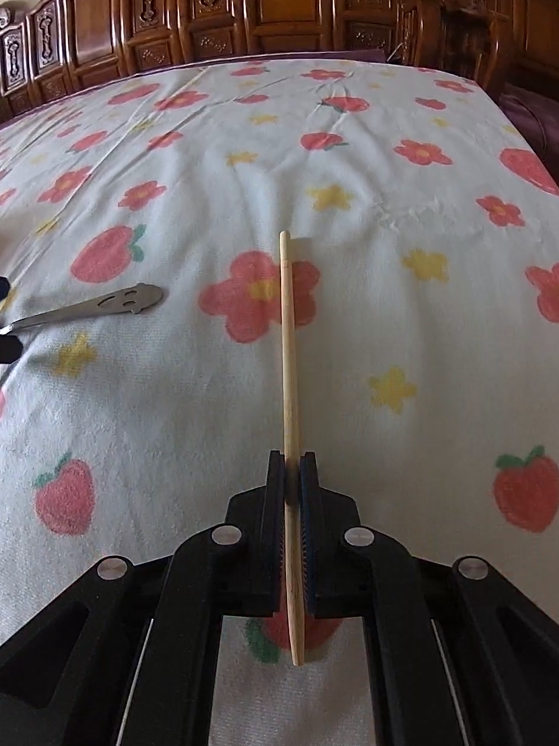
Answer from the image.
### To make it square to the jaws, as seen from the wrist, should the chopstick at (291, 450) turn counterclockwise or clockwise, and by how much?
turn it CW by 2 deg

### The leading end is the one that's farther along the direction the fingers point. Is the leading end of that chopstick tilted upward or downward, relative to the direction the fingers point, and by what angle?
up by 47 deg

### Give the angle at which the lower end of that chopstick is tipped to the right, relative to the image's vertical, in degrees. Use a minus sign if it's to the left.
1

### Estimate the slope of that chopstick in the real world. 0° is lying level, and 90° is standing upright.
0 deg

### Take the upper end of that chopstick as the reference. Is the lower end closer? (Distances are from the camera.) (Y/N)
Y

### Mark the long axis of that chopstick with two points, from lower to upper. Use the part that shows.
(297, 666) and (286, 231)

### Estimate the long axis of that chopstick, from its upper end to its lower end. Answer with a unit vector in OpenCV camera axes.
x=0.01, y=0.88, z=-0.48

